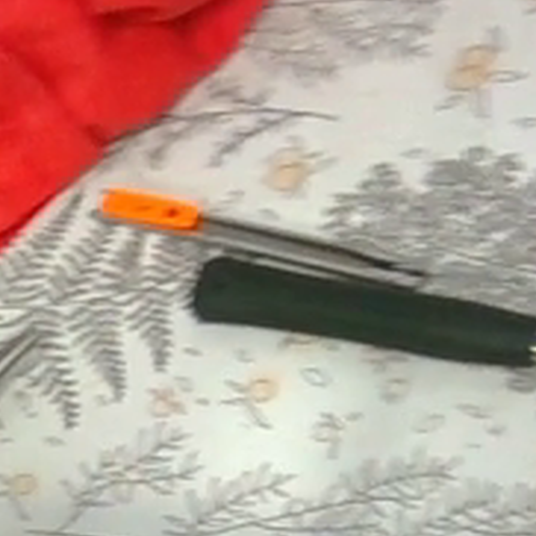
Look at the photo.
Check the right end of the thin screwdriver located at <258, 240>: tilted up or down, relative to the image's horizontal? Down
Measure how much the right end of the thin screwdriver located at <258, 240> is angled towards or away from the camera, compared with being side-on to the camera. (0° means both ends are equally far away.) 23 deg towards the camera
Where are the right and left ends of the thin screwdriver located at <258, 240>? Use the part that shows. <425, 283> and <102, 200>
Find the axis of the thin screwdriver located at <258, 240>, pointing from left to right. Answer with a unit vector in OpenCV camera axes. [0.89, 0.28, -0.37]
